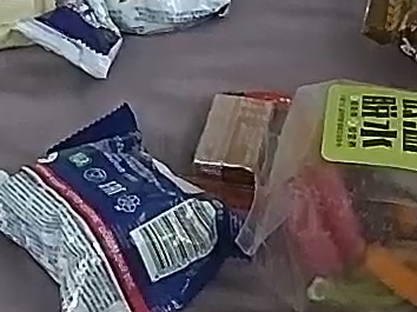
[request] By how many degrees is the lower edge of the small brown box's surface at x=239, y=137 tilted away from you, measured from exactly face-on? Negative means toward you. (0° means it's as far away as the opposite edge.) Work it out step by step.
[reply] Normal (right, down, forward): (-0.04, -0.68, -0.73)
Result: -45
